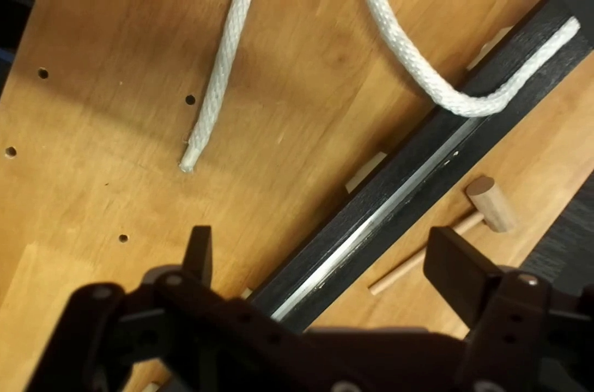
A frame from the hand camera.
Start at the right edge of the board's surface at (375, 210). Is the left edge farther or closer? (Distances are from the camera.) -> Closer
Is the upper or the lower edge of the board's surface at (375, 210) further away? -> The lower edge
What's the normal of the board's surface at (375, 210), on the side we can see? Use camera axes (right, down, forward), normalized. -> x=0.21, y=0.28, z=-0.94
